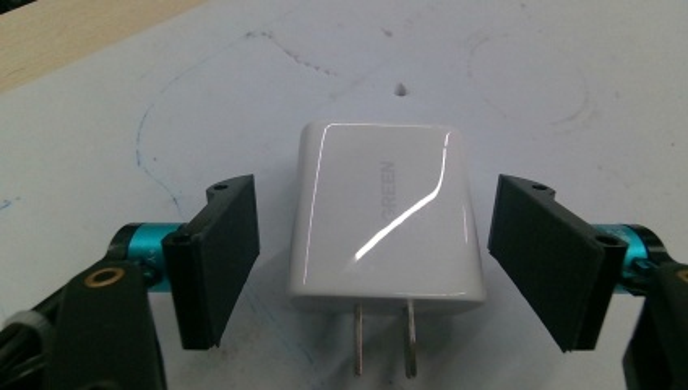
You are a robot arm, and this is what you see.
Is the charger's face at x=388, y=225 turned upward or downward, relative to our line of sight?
Up.
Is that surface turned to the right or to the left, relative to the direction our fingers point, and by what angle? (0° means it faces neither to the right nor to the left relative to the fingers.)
3 deg right.
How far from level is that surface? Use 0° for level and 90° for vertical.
1 deg.
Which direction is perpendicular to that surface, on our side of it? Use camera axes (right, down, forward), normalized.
[0.03, -0.43, -0.90]
